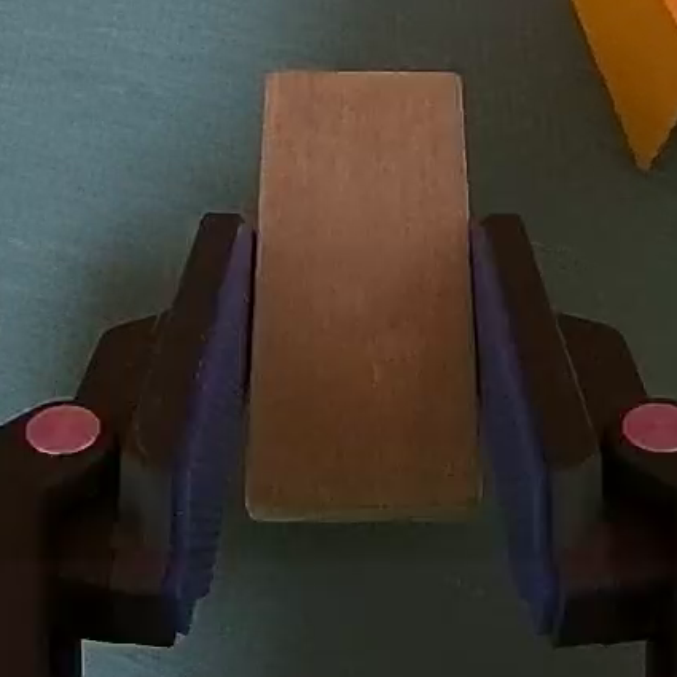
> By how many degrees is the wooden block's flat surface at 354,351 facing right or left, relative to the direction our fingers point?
4 degrees right
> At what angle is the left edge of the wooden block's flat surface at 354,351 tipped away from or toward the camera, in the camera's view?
3 degrees toward the camera
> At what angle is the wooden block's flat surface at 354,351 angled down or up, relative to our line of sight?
8 degrees up
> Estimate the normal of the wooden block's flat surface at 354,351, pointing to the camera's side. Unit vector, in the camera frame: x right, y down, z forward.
x=0.03, y=-0.15, z=-0.99
